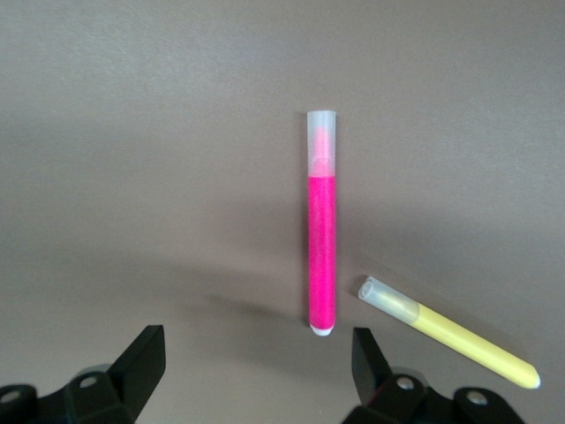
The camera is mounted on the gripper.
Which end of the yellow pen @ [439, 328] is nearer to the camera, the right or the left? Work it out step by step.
Ends: right [540, 384]; left [362, 285]
Axis, left to right (right, down, forward): x=0.86, y=0.49, z=0.12
Result: Left.
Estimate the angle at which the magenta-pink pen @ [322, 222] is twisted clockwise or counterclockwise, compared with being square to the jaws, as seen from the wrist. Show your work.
Ends: lower [322, 335]; upper [322, 110]
Axis, upper to lower (right, down, forward): x=0.02, y=0.98, z=0.19
Fingers: x=0.00, y=-0.11, z=0.99
Result: 1 degree counterclockwise.
